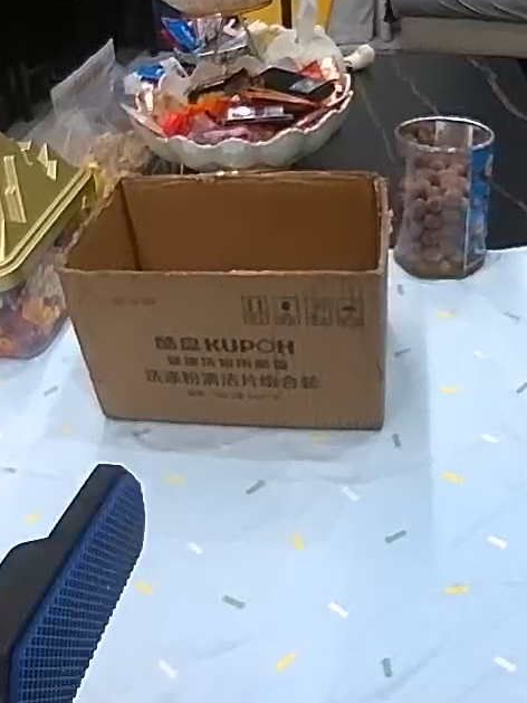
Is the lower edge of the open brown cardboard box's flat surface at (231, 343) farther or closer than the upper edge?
farther
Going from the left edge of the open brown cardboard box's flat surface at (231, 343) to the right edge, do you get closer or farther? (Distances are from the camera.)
closer
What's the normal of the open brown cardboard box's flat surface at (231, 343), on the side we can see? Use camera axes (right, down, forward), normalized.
(-0.16, 0.67, -0.73)
